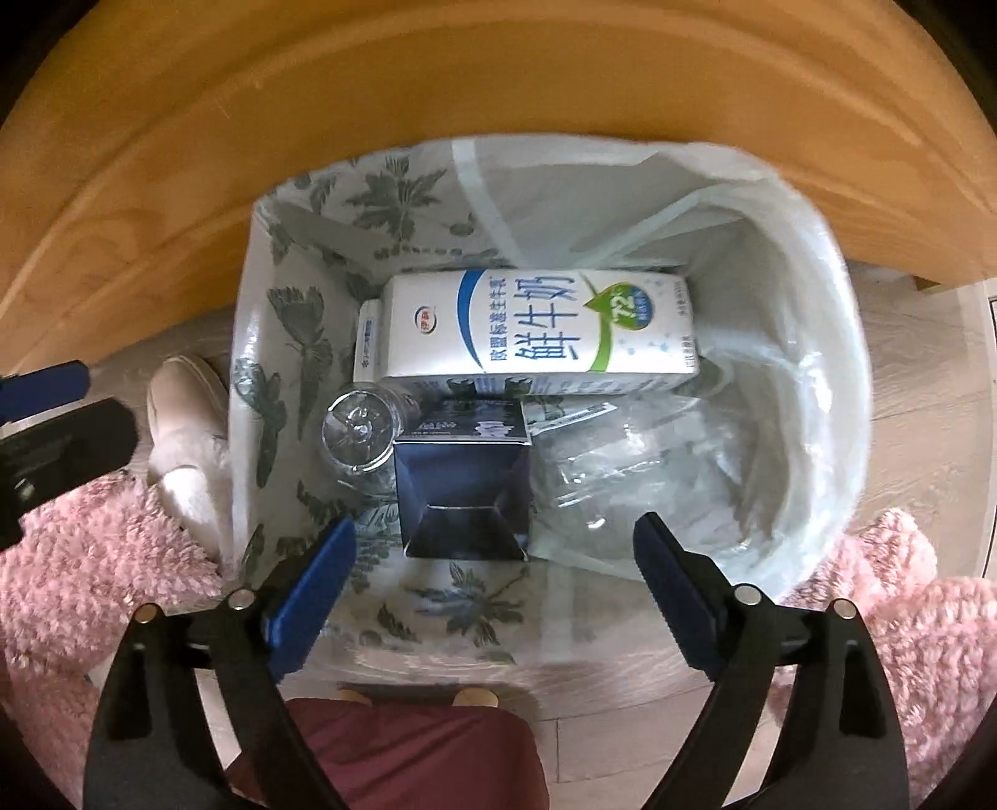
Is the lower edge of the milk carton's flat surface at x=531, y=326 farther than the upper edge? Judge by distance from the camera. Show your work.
Normal (right, down, forward): [-0.02, -0.07, -1.00]
Result: no

